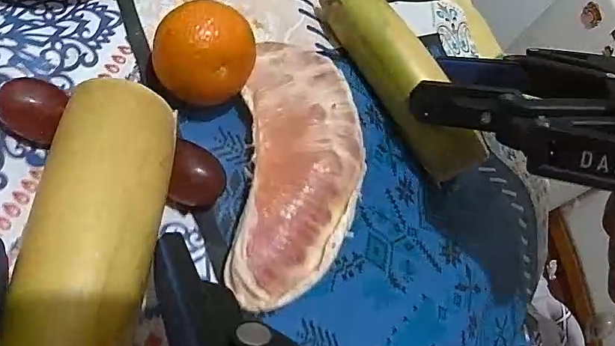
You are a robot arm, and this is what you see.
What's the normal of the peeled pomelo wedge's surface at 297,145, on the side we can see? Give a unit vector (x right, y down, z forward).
x=0.21, y=-0.47, z=-0.86
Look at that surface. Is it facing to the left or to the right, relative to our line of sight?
Right
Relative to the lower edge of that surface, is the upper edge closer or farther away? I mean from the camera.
Farther away
